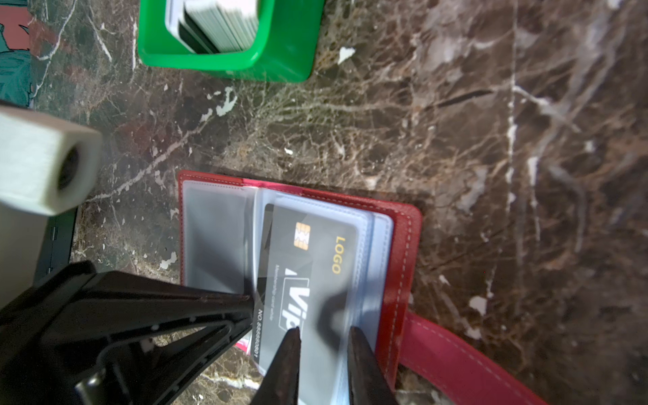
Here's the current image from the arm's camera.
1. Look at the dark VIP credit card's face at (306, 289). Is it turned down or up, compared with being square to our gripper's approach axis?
Up.
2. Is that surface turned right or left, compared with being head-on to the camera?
Left.
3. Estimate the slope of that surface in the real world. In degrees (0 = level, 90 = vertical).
4°.
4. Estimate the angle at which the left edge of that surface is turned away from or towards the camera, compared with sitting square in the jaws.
Away by 35°.
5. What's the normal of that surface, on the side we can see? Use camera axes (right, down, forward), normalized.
x=-0.55, y=0.01, z=-0.83
